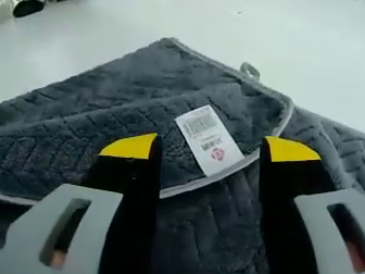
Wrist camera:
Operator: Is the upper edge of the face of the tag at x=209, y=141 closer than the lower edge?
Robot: no
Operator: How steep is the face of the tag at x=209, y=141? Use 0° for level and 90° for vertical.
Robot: 4°
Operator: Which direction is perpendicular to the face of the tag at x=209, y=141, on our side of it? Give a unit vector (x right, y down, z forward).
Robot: x=-0.04, y=-0.62, z=-0.78
